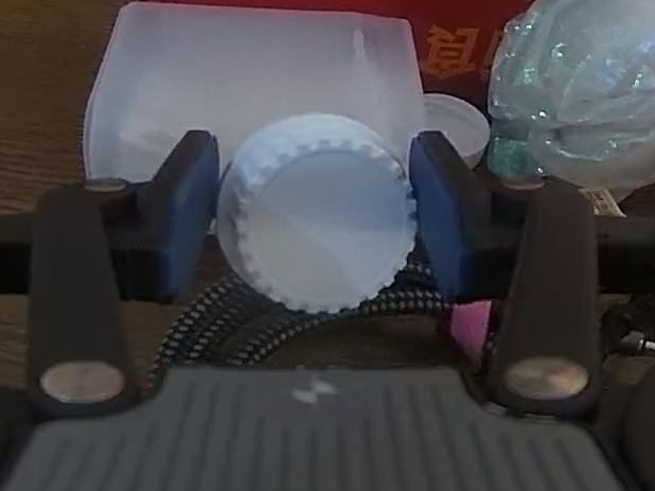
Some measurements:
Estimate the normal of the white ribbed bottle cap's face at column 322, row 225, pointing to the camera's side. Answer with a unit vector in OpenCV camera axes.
[0.08, 0.39, -0.92]
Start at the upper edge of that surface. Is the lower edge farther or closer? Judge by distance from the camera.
farther
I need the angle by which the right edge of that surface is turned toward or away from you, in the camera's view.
away from me by 4°
